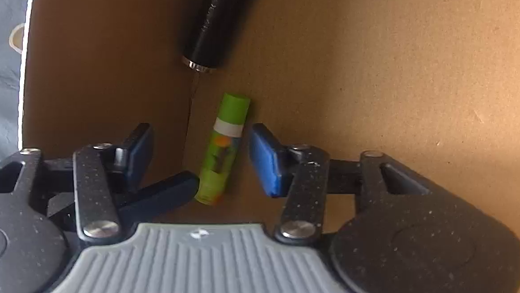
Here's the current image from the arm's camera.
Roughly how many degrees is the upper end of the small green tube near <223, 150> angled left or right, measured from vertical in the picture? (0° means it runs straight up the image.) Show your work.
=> Ends: upper <237, 94>; lower <208, 205>
Result: 15 deg right
